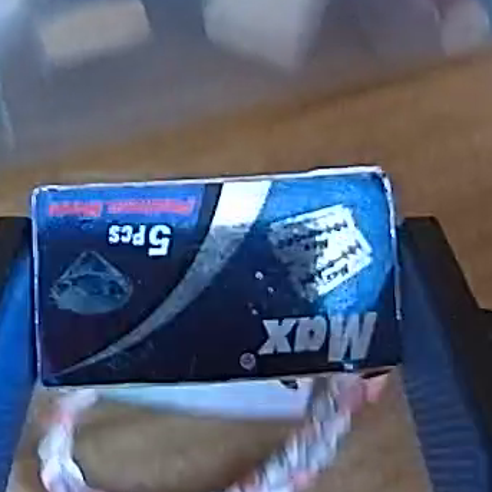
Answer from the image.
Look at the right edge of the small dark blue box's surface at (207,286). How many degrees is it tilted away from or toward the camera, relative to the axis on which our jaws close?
away from the camera by 2°
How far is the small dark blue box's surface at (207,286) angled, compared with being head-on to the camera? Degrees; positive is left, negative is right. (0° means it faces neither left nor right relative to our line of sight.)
-2
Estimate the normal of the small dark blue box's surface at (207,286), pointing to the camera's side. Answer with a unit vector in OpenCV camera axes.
[0.08, -0.01, -1.00]
